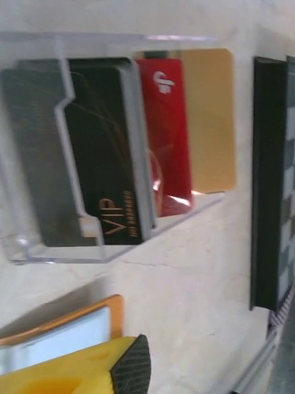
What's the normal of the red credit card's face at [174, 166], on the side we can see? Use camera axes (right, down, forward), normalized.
x=0.17, y=0.24, z=-0.96

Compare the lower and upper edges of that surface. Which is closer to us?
the upper edge

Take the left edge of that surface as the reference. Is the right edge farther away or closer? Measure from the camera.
farther away

